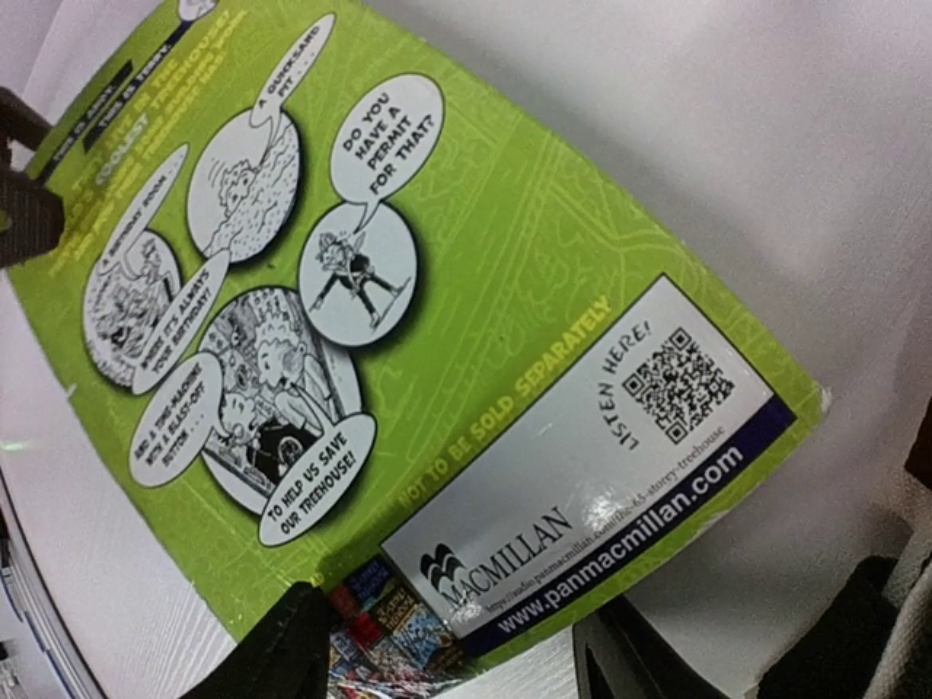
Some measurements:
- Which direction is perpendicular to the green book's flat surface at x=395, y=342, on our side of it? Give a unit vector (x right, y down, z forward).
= [-0.31, -0.01, -0.95]
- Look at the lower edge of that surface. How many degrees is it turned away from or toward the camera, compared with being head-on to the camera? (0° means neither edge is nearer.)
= 1° toward.
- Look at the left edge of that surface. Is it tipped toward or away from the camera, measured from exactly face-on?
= Away.
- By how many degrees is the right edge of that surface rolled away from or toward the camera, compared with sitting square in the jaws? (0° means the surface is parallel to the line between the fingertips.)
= 19° toward.
